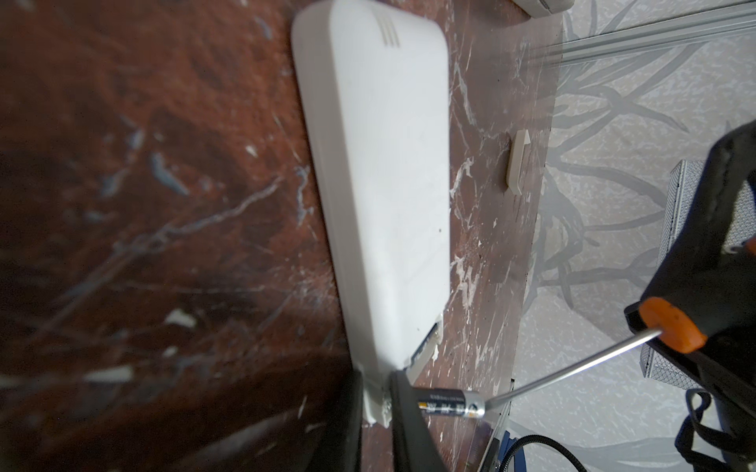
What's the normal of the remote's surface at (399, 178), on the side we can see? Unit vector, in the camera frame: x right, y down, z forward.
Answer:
x=0.76, y=0.17, z=-0.62
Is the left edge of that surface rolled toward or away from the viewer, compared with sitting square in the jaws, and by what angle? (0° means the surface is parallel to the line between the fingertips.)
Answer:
toward the viewer by 49 deg
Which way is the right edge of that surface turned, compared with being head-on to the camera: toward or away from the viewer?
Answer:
away from the viewer
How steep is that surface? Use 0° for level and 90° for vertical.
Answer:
4 deg
